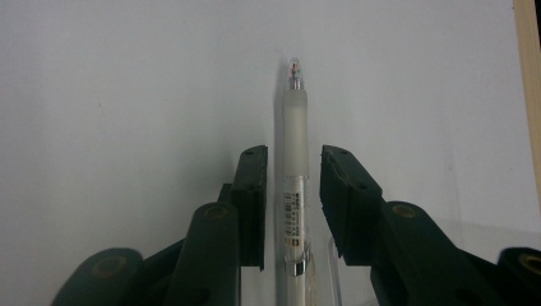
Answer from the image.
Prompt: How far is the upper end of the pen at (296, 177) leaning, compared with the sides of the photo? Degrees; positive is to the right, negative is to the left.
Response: -1

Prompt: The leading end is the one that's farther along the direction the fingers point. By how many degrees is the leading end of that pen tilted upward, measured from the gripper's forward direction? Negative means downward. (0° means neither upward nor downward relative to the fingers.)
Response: 65

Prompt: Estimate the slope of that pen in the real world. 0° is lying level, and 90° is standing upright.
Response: 2°.

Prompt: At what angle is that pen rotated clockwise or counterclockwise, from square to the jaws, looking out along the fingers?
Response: 0°.

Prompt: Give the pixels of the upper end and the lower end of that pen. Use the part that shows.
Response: (294, 59) and (297, 305)

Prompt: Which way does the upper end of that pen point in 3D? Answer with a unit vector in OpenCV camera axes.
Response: [0.00, -0.99, 0.11]

